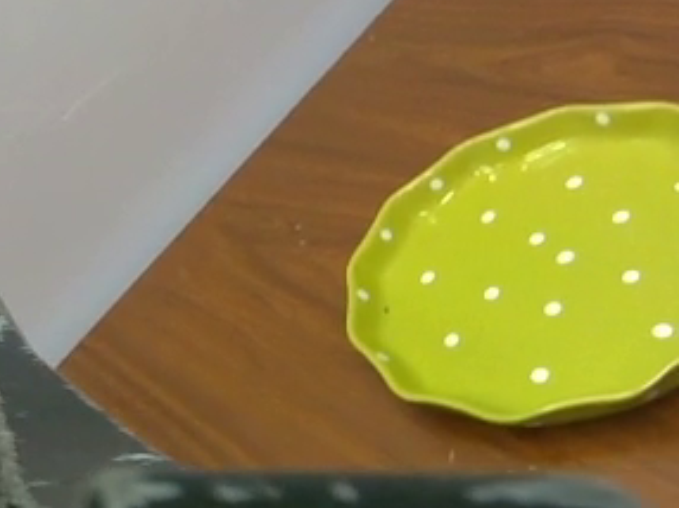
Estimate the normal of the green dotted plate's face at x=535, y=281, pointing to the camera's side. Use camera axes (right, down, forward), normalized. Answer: x=-0.46, y=-0.62, z=-0.63
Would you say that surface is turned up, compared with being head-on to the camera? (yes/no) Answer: yes
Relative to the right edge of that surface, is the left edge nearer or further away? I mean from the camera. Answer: further away
